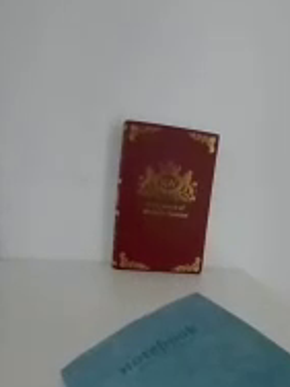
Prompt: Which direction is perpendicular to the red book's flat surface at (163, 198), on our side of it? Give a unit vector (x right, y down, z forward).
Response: (0.02, 0.01, -1.00)

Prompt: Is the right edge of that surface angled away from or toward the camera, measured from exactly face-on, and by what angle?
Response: away from the camera by 5 degrees

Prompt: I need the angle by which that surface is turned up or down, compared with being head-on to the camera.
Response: down by 2 degrees

